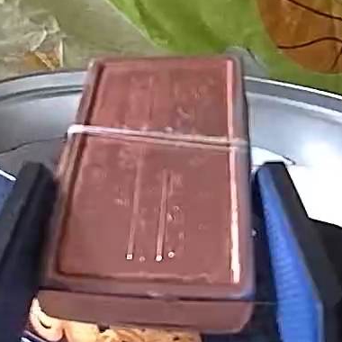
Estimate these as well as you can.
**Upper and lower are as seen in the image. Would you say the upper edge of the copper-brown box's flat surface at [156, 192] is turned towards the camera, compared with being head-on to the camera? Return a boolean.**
false

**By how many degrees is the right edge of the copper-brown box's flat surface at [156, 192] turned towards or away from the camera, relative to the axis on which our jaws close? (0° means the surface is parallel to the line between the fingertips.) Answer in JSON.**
{"direction": "towards", "degrees": 3}

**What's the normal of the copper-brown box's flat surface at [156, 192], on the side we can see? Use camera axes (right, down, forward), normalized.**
x=-0.02, y=-0.64, z=-0.77

